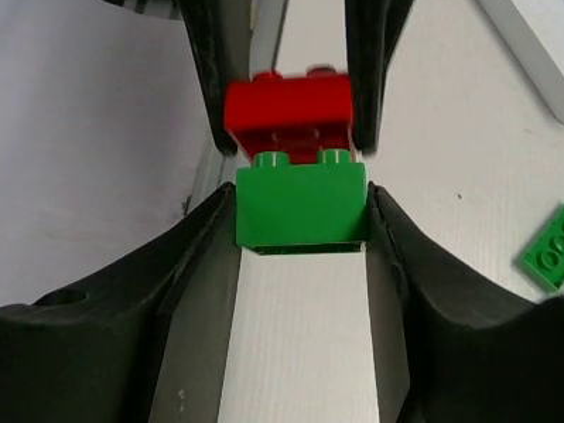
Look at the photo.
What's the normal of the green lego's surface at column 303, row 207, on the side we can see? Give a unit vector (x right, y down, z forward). (-0.11, -0.12, -0.99)
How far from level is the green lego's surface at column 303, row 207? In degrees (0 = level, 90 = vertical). 13°
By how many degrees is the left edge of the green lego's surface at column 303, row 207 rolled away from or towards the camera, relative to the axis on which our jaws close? away from the camera by 2°
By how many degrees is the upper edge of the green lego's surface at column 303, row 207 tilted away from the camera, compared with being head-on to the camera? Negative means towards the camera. 7
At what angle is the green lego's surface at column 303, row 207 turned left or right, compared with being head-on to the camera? left by 4°
